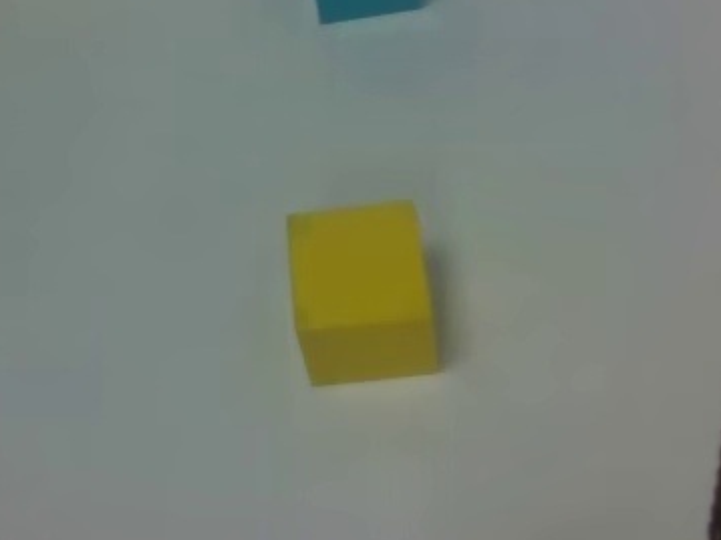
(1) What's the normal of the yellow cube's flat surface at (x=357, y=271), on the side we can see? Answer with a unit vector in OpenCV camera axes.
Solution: (-0.08, -0.47, -0.88)
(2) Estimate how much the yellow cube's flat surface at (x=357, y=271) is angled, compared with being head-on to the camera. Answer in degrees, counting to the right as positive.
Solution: -5
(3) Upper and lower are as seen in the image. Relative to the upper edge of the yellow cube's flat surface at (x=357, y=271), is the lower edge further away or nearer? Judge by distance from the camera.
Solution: Nearer
